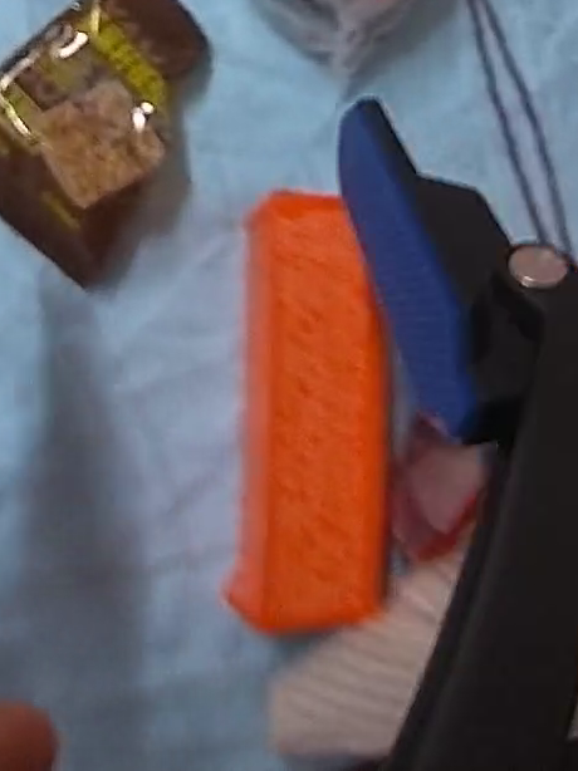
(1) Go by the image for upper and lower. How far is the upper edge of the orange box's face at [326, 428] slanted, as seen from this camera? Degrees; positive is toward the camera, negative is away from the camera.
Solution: 7
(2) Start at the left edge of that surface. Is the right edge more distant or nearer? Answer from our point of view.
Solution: more distant
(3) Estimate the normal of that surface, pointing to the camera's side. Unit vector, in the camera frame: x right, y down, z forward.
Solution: x=0.25, y=0.07, z=-0.97
